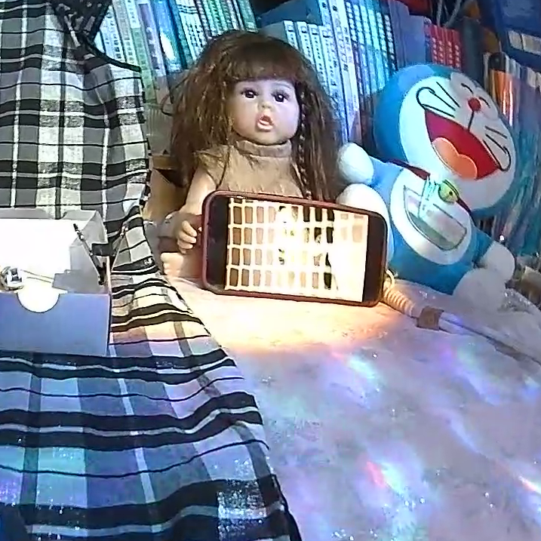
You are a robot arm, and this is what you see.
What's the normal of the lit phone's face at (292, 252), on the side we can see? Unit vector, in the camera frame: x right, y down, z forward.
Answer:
x=0.34, y=0.12, z=-0.93
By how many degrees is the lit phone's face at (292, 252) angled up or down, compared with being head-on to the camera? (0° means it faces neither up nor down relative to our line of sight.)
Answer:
5 degrees down
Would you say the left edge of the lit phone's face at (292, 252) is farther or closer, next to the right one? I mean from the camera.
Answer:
closer
